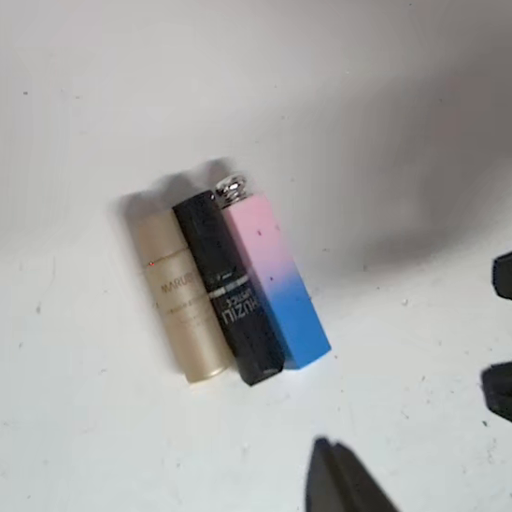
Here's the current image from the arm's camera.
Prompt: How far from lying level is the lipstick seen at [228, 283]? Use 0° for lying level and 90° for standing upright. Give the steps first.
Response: Ends: upper [192, 196]; lower [267, 377]
Axis, lower to upper (right, down, forward): (-0.41, -0.91, -0.06)
Up: (0.45, -0.14, -0.88)
Result: 0°.

